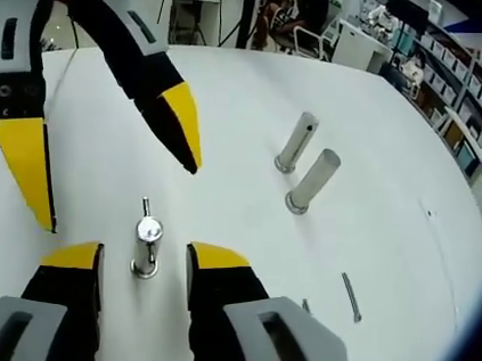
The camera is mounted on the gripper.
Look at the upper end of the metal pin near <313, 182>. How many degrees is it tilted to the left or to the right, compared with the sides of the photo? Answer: To the right by 39 deg.
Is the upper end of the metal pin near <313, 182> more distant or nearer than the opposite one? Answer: Nearer.
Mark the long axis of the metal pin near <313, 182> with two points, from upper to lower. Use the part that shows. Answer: <335, 153> and <289, 209>
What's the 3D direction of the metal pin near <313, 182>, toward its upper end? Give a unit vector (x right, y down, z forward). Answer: [0.36, -0.60, -0.71]
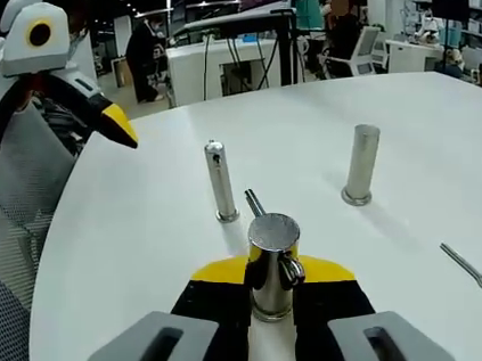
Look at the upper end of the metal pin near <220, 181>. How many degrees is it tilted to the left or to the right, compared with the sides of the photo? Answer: To the left by 11 deg.
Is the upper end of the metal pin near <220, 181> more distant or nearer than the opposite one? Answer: Nearer.
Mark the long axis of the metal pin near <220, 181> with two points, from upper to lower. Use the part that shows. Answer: <213, 141> and <228, 222>
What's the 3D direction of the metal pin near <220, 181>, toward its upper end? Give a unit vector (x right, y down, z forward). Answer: [-0.10, -0.79, -0.61]
